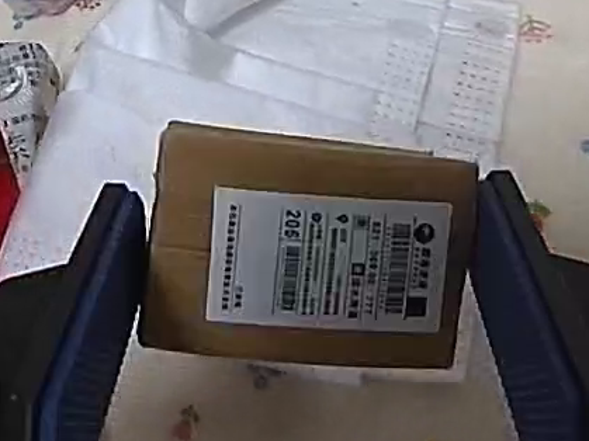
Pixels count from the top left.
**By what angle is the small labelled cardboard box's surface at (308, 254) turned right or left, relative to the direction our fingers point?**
right by 11 degrees

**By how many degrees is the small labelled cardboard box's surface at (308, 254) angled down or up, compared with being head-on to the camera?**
down by 4 degrees

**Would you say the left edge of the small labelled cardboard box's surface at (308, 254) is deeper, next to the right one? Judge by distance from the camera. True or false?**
false

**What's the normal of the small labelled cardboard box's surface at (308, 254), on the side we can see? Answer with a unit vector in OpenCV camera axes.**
[0.16, 0.02, -0.99]

